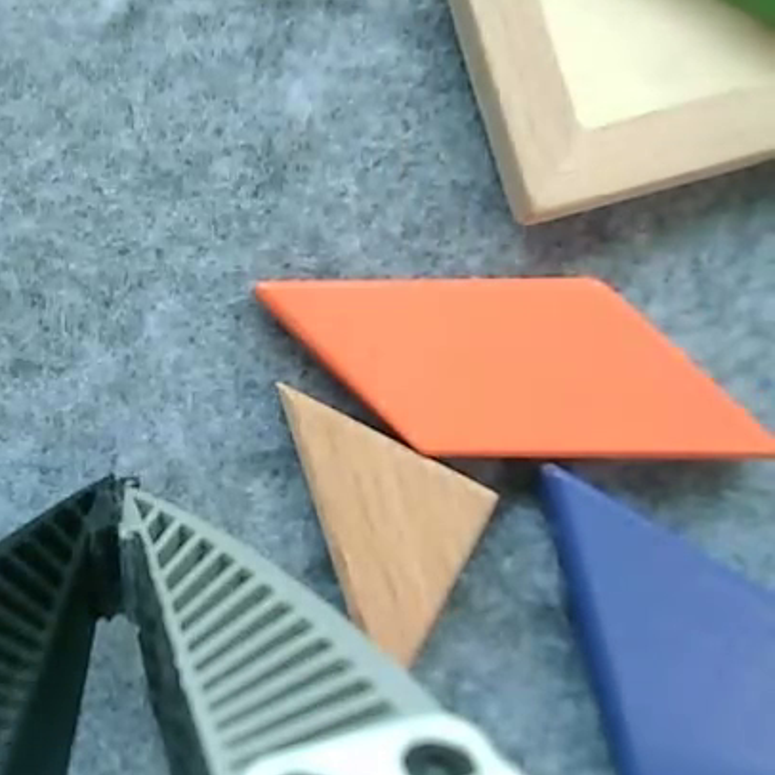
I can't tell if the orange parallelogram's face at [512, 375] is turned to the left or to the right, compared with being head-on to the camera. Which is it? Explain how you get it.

Normal (right, down, forward): (0.14, -0.07, -0.99)
Result: right

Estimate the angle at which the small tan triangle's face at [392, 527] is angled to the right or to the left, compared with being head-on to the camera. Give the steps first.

Normal (right, down, forward): (0.14, -0.07, -0.99)
Result: 8 degrees right

